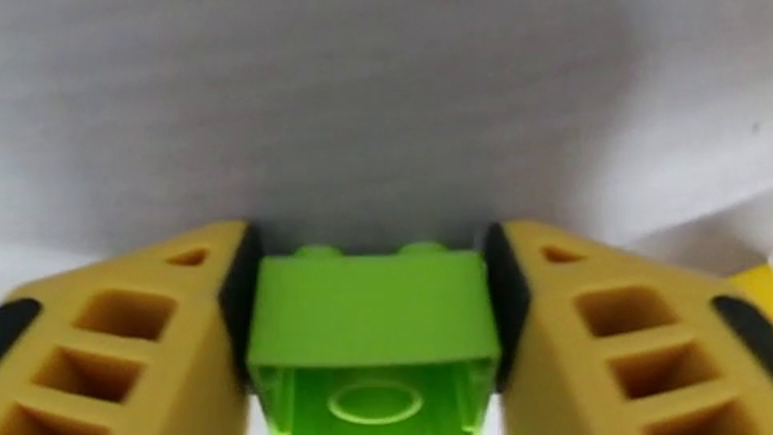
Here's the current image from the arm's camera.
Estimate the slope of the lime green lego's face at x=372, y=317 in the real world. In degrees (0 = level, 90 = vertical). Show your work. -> Normal (right, down, forward): (0.00, -0.64, -0.77)
Up: (0.06, 0.67, -0.74)
Result: 82 deg.
